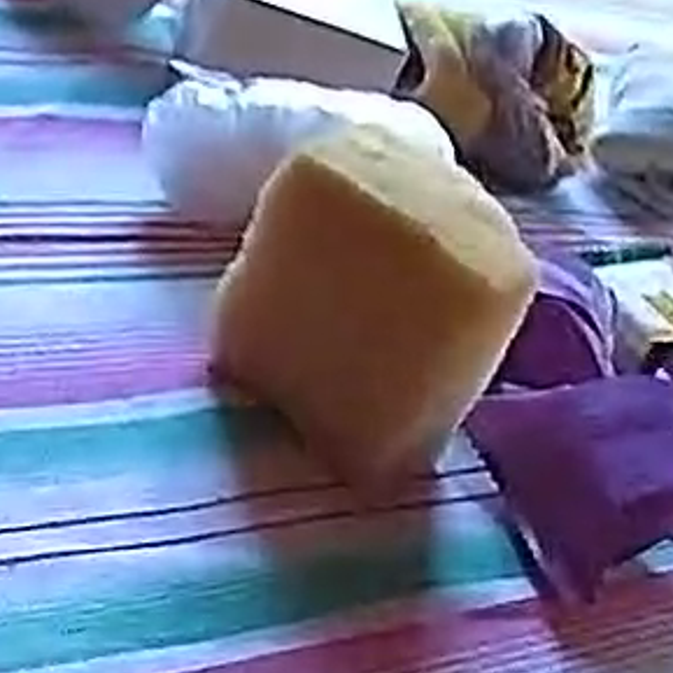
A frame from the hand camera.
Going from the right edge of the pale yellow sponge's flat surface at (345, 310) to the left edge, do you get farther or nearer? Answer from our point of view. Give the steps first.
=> Normal (right, down, forward): x=-0.53, y=0.31, z=-0.79
Result: farther
